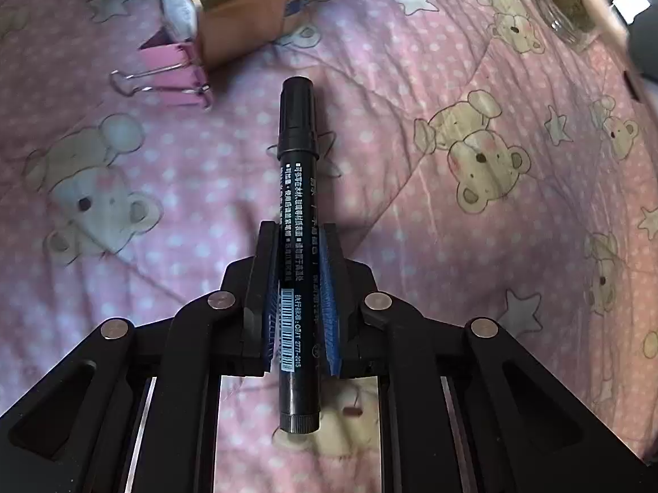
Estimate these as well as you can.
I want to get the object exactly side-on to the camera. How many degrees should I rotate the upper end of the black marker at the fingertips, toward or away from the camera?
turn it 8° toward the camera
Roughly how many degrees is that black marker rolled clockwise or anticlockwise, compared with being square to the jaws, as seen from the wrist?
0°
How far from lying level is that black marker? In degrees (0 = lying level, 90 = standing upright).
1°
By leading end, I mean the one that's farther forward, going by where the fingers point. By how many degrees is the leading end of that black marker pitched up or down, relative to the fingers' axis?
50° up
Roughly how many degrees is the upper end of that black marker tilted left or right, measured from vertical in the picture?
0°
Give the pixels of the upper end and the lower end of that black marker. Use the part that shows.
x=297, y=76 and x=300, y=434
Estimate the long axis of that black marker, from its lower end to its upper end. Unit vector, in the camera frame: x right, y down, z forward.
x=-0.03, y=-0.99, z=0.13
